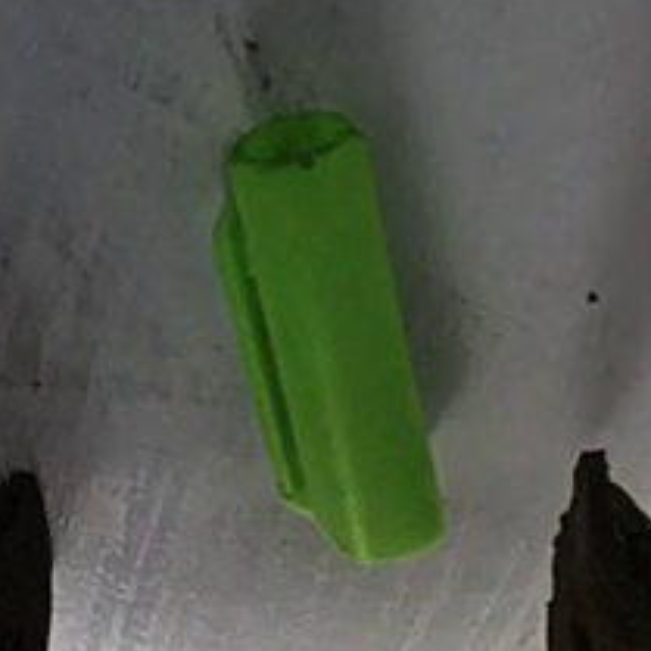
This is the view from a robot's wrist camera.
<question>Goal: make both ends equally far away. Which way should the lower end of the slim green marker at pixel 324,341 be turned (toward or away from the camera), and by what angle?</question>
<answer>Turn it 28° toward the camera.</answer>
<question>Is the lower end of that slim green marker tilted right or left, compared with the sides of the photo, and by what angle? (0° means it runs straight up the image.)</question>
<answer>16° right.</answer>
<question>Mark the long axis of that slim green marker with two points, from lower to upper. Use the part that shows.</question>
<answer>387,562 and 264,120</answer>
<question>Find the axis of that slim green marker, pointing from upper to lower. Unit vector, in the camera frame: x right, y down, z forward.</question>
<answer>(0.24, 0.87, 0.44)</answer>
